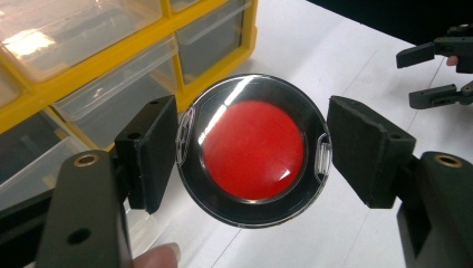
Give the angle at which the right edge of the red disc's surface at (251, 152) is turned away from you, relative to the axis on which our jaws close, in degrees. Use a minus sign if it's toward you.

0

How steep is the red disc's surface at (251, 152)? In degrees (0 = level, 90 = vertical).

23°

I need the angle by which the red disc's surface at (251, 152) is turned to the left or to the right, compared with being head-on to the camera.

3° right

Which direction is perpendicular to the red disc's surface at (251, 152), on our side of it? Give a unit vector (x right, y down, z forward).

(0.00, -0.20, -0.98)

